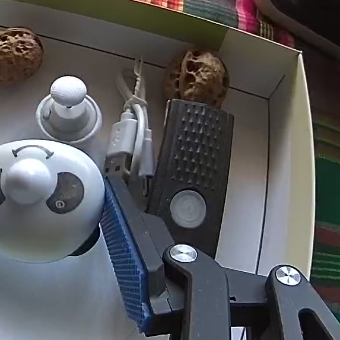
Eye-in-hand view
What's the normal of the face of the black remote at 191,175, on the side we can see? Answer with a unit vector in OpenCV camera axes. [0.23, -0.44, -0.87]
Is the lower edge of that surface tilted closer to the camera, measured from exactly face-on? yep
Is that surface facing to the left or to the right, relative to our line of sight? right
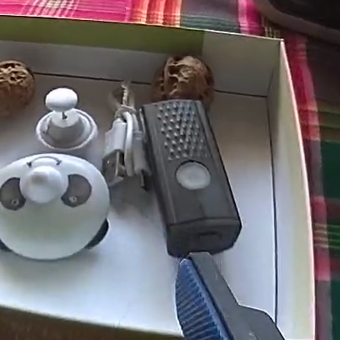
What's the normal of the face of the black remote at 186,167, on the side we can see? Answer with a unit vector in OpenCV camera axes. [0.04, -0.65, -0.76]
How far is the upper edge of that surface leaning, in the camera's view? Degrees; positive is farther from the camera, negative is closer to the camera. 41
